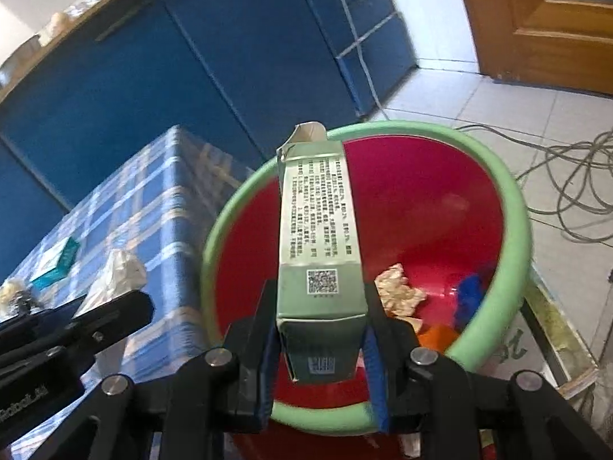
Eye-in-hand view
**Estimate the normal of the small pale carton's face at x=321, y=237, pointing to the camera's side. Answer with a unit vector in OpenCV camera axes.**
x=-0.04, y=-0.65, z=-0.76

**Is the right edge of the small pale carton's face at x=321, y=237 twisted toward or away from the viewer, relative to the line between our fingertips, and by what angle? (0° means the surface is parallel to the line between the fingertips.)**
1° toward

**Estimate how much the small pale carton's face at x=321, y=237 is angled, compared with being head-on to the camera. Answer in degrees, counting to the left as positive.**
0

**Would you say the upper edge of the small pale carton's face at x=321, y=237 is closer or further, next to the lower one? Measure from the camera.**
Further

